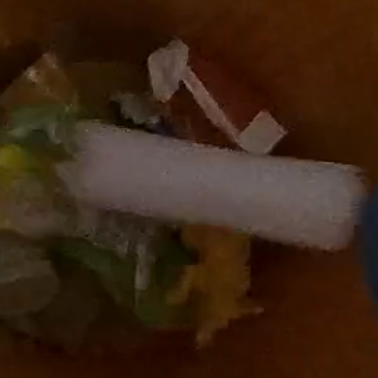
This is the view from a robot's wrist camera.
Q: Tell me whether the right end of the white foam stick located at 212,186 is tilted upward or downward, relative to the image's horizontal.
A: down
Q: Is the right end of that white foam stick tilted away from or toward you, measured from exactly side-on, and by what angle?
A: toward by 1 degree
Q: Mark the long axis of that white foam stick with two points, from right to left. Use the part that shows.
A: 362,211 and 61,157
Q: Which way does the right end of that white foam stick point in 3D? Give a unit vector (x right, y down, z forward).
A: (0.98, 0.19, -0.04)
